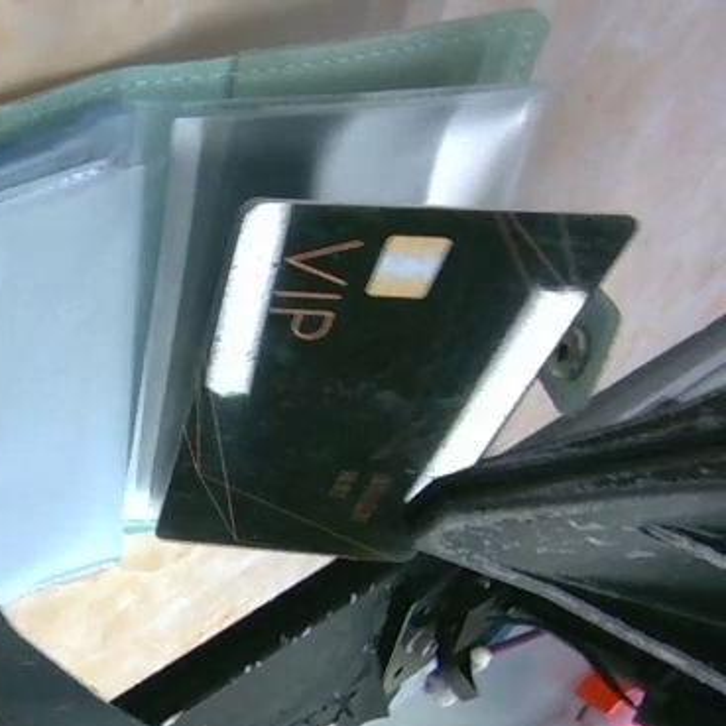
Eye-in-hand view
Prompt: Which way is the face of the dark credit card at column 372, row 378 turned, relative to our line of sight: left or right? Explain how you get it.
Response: Normal (right, down, forward): x=0.20, y=0.65, z=-0.73
Result: Right.

